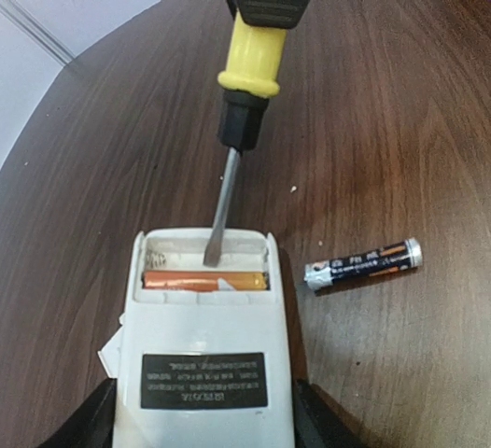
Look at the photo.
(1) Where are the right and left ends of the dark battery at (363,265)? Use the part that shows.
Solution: (421,251) and (304,277)
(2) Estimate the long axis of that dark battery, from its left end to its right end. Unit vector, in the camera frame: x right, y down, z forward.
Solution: [0.95, -0.22, -0.23]
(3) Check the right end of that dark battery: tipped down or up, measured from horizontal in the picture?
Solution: Up
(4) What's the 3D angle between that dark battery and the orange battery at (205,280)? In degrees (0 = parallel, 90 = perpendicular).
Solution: 26°
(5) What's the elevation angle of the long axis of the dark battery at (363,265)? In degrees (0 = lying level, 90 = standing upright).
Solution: 7°
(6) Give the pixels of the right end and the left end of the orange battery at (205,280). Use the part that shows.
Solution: (267,280) and (144,280)
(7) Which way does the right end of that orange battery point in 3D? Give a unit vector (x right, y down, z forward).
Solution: [0.99, 0.00, 0.16]
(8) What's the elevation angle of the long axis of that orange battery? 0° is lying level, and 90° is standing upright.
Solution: 33°
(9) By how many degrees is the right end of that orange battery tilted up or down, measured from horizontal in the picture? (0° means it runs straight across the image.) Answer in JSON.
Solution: {"direction": "none", "degrees": 0}
